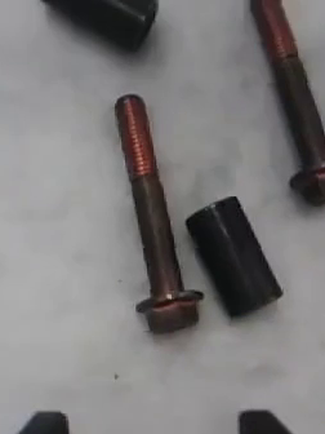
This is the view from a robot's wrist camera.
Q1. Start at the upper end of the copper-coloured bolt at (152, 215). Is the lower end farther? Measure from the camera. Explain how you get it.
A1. Ends: lower (175, 330); upper (128, 95)
Axis, upper to lower (right, down, forward): (0.19, 0.94, -0.27)
Result: no

